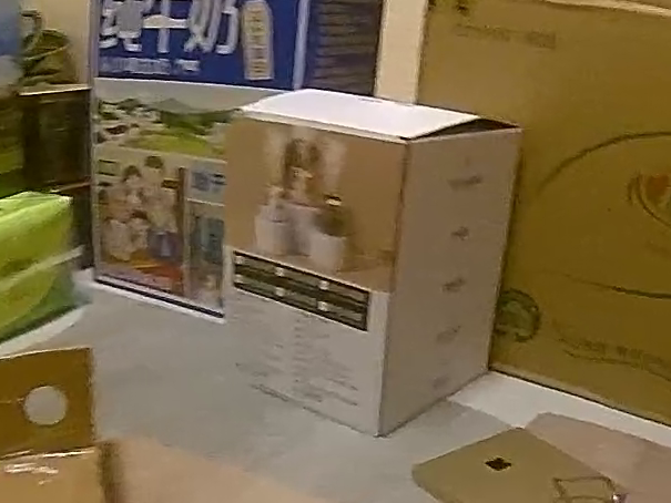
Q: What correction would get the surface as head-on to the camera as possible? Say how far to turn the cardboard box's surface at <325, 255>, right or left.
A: Turn it 39 deg right.
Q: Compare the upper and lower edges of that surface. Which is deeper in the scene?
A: Lower.
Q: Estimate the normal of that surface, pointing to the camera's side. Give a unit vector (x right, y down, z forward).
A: (-0.61, 0.20, -0.76)
